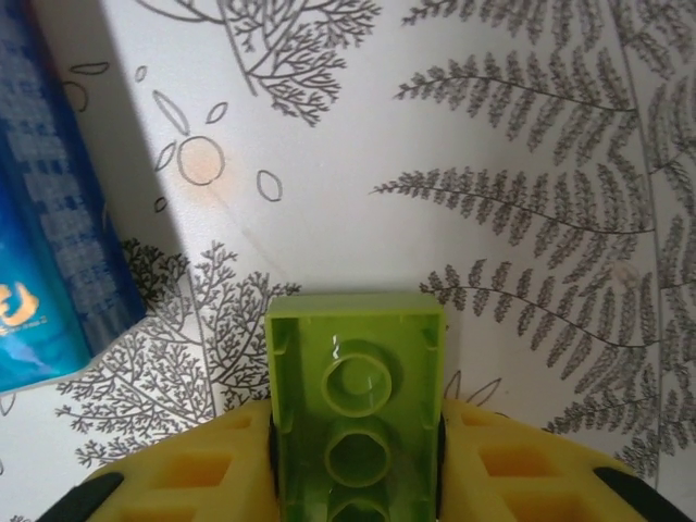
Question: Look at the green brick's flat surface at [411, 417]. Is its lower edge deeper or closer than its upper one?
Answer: Deeper.

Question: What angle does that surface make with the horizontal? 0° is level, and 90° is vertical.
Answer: 2 deg.

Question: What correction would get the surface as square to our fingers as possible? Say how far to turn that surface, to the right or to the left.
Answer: Turn it 1 deg to the right.

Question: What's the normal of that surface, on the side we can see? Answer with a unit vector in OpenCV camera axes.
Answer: [-0.01, 0.21, -0.98]

